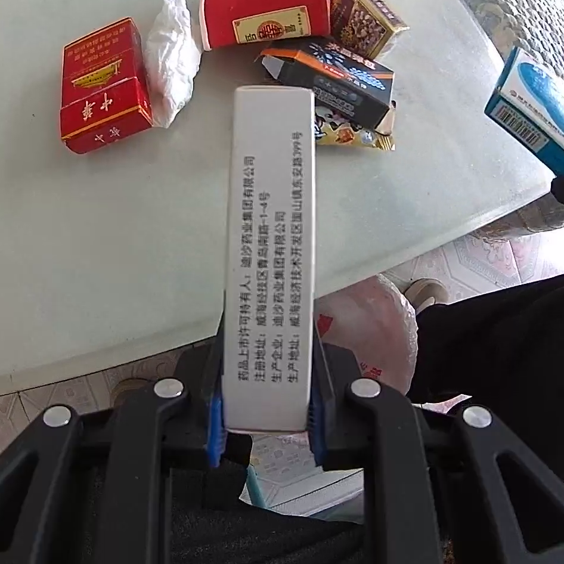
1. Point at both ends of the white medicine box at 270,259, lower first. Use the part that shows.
265,432 and 275,86
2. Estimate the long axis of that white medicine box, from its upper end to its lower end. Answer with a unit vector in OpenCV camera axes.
(-0.03, 1.00, 0.00)
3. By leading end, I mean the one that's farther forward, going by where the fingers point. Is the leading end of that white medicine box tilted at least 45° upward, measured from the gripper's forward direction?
Yes
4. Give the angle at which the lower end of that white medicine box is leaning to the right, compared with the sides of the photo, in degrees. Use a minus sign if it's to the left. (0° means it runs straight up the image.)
-2
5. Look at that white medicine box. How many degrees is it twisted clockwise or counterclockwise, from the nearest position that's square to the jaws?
2° clockwise
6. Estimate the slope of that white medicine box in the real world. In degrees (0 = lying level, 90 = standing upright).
2°
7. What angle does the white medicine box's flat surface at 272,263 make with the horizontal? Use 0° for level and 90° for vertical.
11°
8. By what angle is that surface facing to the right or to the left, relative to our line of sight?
1° to the left
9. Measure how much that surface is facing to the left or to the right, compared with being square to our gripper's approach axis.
3° to the left
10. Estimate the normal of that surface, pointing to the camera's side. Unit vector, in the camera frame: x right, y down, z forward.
(0.00, 0.00, -1.00)
